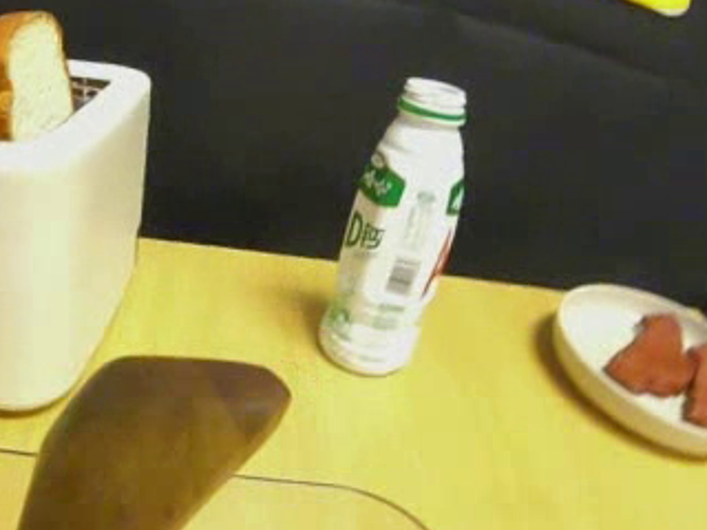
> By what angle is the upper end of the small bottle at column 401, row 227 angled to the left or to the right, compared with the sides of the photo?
To the right by 14 degrees
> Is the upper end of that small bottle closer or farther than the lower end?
Closer
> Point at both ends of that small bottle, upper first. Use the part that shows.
column 432, row 79 and column 358, row 373
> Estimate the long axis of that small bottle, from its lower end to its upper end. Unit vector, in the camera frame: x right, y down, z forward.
[0.21, -0.92, -0.33]
